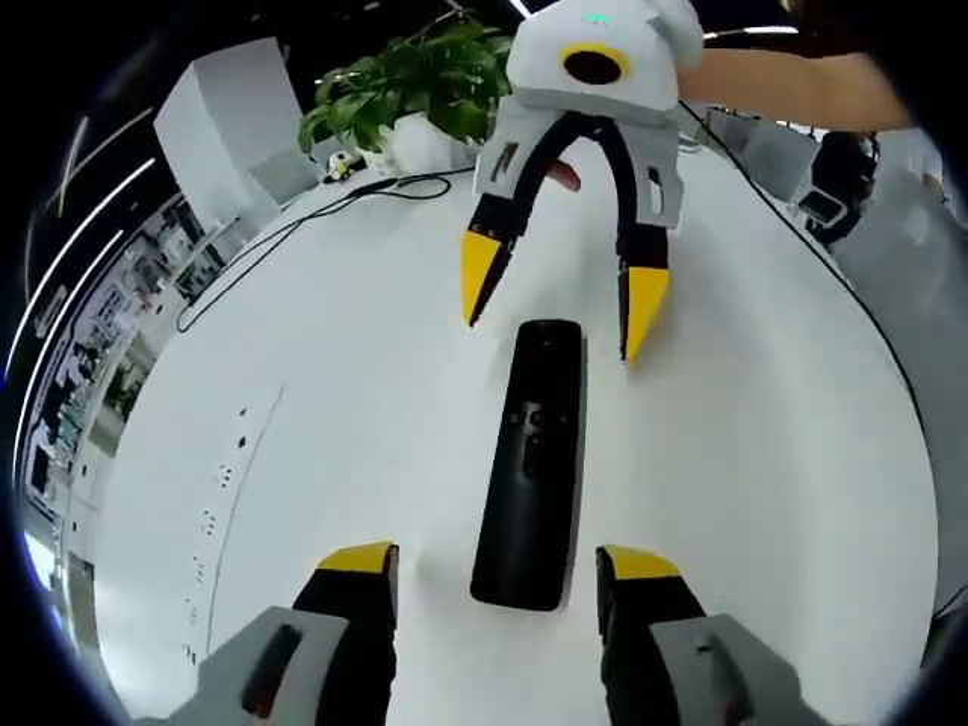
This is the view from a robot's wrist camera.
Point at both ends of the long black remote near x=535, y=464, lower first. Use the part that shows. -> x=516, y=608 and x=548, y=319
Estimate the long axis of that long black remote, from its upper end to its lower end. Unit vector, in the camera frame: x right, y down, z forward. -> (-0.17, 0.80, -0.57)
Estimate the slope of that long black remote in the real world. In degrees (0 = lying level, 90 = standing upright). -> 1 degree
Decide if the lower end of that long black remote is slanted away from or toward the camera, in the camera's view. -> Toward
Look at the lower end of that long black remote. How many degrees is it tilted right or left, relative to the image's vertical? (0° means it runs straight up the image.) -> Left by 6 degrees
